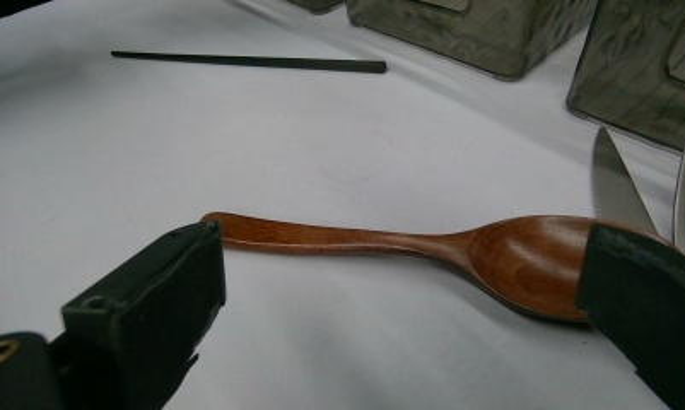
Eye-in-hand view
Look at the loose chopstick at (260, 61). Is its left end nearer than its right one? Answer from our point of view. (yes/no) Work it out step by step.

Ends: left (111, 54); right (386, 67)
Axis, right to left (right, down, forward): [-0.92, -0.17, 0.36]
Result: no

